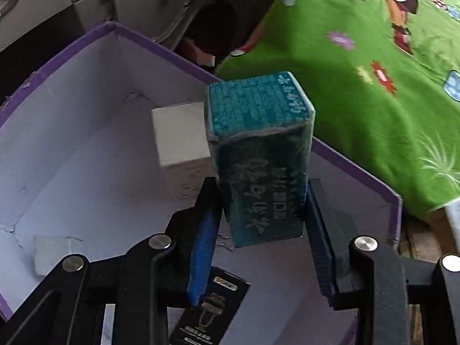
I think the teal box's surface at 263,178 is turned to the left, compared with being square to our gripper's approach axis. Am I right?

no

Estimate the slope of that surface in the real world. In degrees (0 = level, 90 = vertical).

67°

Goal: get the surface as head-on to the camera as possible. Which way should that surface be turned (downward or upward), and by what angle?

turn it 49° up

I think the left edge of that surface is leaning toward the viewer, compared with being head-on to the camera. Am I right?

yes

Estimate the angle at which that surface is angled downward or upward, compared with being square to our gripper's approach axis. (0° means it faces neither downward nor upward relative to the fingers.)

20° down

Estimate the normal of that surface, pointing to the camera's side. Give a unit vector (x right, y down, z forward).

[0.12, 0.73, -0.68]

